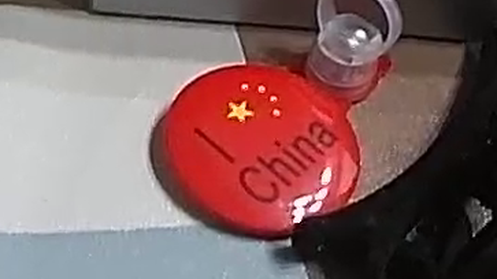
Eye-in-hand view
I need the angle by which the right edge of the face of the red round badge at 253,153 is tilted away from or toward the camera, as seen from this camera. 15° away from the camera
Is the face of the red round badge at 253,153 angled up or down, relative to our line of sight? up
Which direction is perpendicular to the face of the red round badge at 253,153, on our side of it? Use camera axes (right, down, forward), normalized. x=0.21, y=-0.55, z=-0.81
